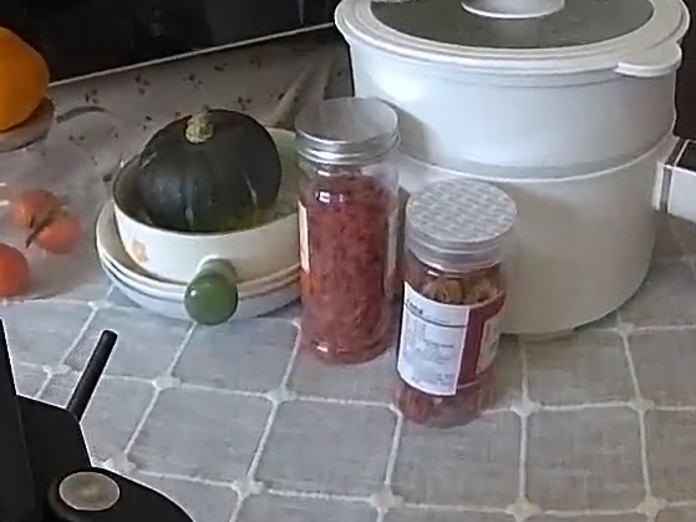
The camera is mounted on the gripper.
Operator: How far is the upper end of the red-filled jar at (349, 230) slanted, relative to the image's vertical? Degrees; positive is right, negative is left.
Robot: -1
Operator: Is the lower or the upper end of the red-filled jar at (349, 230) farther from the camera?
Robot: the lower end
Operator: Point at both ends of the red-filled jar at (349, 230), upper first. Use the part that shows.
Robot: (343, 98) and (346, 363)
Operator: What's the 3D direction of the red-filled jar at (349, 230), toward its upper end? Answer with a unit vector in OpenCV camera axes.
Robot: (-0.01, -0.86, -0.51)
